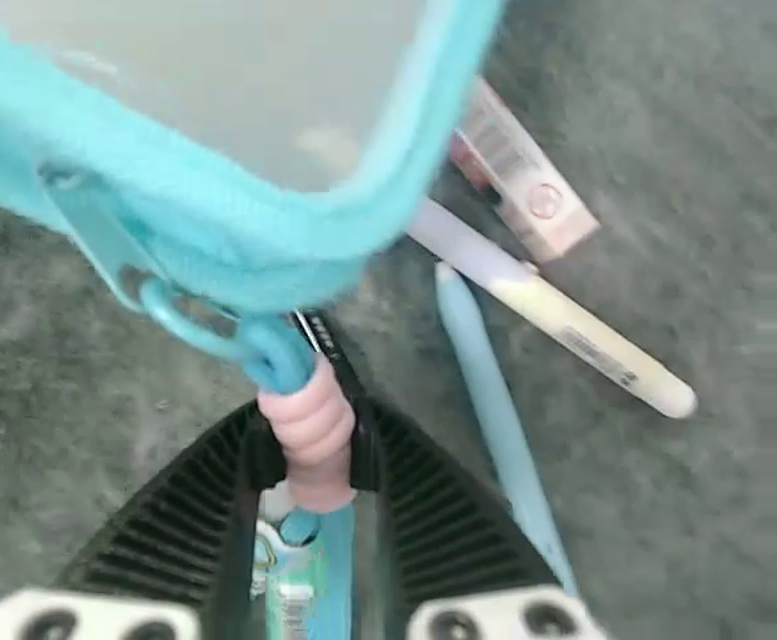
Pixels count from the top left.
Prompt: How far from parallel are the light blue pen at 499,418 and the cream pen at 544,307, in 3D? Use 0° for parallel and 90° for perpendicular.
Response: 35 deg.

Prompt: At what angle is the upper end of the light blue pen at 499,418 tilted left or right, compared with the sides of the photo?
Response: 20 deg left.

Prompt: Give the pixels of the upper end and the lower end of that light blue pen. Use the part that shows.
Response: 441,261 and 565,597

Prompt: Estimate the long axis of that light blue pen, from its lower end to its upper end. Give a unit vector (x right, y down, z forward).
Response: [-0.34, -0.94, 0.03]

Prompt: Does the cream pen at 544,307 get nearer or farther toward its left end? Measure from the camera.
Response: Nearer.

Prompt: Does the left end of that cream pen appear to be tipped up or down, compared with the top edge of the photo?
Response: Up.

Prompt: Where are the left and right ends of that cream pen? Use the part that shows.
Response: 414,213 and 692,413

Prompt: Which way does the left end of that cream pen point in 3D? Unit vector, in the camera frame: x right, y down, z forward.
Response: [-0.81, -0.58, -0.07]

